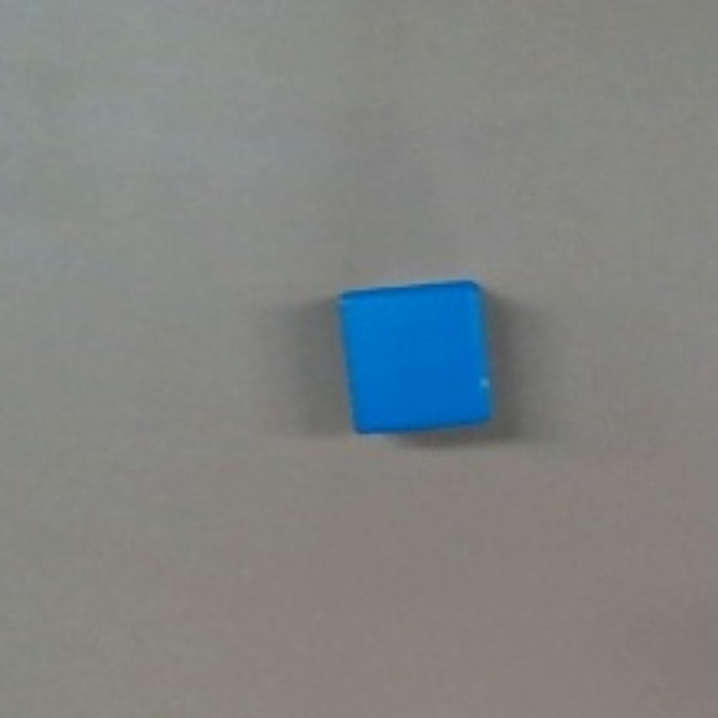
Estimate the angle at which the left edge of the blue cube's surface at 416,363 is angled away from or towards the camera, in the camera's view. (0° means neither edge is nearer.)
3° away

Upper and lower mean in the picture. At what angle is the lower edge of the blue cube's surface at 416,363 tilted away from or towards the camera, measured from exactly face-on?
2° away

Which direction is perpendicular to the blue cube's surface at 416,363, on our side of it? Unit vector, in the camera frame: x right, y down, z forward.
(-0.10, 0.03, -0.99)

